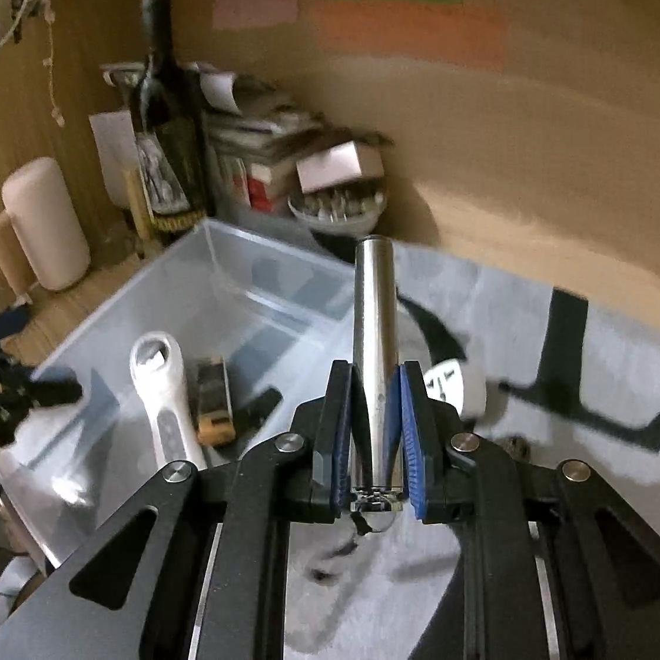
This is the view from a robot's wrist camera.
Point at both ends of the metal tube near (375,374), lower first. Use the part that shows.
(375,510) and (374,236)
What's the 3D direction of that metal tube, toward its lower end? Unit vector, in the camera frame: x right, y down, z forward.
x=-0.06, y=0.90, z=-0.42
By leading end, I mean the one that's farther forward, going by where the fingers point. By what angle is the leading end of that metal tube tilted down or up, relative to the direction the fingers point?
up by 43°
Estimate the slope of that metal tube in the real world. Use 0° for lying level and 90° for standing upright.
16°
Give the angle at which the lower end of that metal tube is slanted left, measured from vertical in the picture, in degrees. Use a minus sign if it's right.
0
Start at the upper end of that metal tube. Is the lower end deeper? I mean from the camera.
nope
